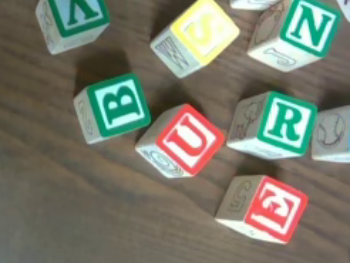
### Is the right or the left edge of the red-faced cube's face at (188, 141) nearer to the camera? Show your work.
Normal (right, down, forward): (0.42, -0.12, -0.90)
Result: The left edge

